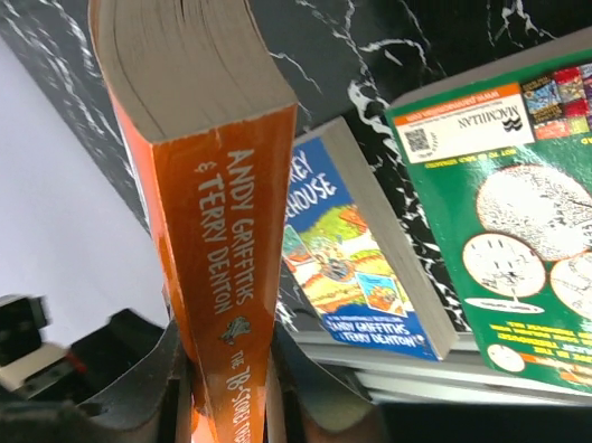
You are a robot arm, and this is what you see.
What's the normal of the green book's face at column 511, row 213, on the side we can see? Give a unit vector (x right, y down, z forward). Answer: [-0.67, 0.54, -0.52]
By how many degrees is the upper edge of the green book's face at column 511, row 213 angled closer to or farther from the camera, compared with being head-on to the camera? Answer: 35 degrees closer to the camera
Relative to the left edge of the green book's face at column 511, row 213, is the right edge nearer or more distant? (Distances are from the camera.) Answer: nearer
